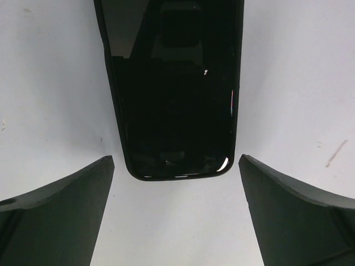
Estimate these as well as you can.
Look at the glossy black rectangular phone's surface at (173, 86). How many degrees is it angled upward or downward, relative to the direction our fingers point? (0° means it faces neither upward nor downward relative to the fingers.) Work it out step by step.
Normal (right, down, forward): [0.09, 0.42, -0.90]
Fingers: [0.00, -0.77, 0.64]
Result: Up by 25°
